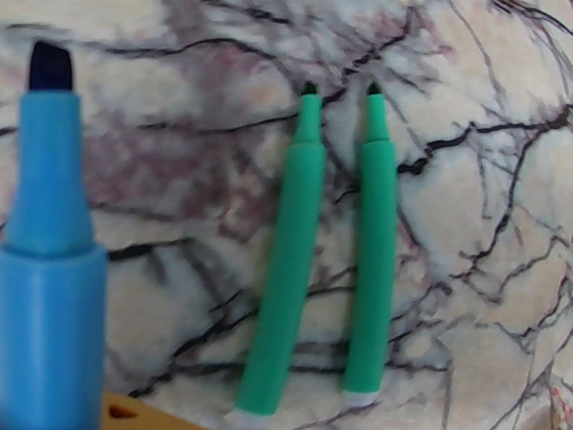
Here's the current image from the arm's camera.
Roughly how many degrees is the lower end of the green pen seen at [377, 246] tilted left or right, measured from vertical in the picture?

Left by 3 degrees

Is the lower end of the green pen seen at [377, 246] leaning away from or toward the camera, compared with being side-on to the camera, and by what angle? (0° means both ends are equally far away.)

Toward by 5 degrees

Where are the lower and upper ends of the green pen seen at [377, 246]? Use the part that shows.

[356, 405] and [373, 84]

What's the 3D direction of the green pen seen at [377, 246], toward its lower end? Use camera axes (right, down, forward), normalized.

x=-0.03, y=0.99, z=-0.15

